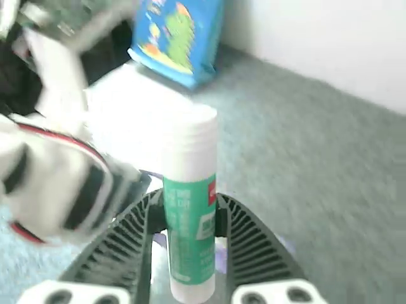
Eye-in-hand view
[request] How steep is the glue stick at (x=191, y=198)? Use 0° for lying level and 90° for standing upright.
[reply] 63 deg
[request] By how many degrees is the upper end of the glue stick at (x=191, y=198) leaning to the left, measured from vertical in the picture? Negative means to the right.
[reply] 1
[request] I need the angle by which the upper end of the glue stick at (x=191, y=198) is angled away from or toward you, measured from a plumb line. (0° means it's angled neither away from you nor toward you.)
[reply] 20 deg away
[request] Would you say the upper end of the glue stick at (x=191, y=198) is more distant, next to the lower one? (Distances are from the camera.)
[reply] no
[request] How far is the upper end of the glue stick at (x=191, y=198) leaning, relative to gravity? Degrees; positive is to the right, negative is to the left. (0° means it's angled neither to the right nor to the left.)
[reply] 19
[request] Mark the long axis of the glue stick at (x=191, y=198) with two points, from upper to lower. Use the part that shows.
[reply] (x=189, y=104) and (x=193, y=303)
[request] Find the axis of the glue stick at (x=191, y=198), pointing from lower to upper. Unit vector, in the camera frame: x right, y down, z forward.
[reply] x=0.00, y=-0.91, z=-0.42
